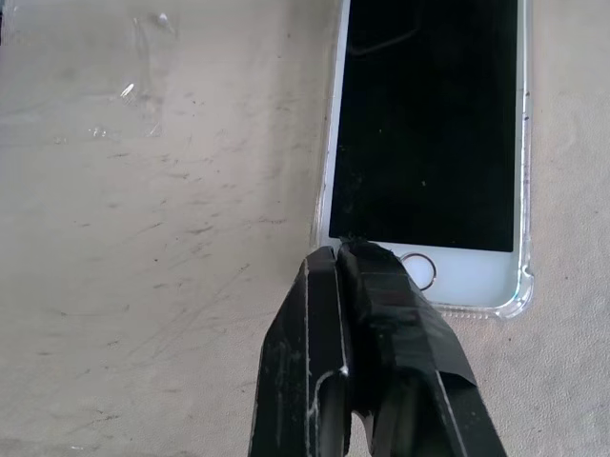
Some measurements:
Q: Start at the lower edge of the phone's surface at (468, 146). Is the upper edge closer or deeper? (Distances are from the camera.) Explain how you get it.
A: Normal (right, down, forward): [-0.07, -0.14, -0.99]
Result: Deeper.
